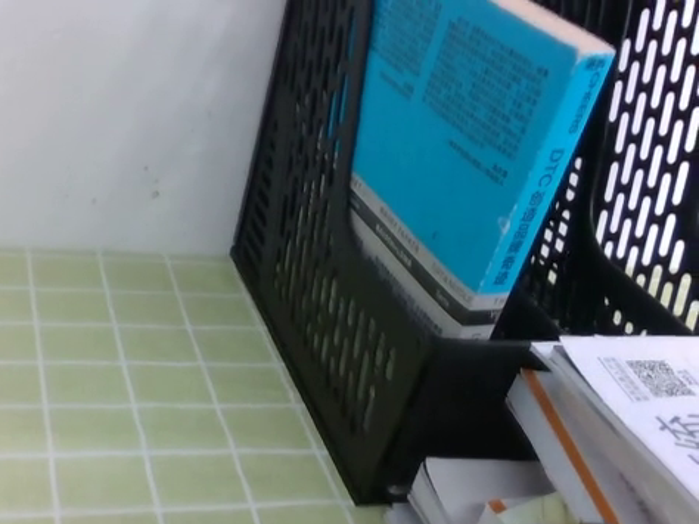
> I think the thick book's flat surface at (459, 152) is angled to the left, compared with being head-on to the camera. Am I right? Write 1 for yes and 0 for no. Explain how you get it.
Normal (right, down, forward): x=-0.87, y=0.00, z=-0.49
Result: 1
